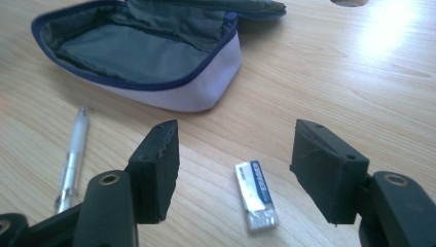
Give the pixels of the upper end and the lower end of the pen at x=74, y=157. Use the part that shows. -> x=84, y=107 and x=63, y=212
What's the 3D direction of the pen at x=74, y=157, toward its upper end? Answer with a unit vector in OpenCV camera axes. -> x=-0.23, y=-0.76, z=0.61
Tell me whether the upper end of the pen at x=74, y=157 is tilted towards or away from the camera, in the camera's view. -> away from the camera
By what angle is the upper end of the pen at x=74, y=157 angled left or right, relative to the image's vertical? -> 11° right
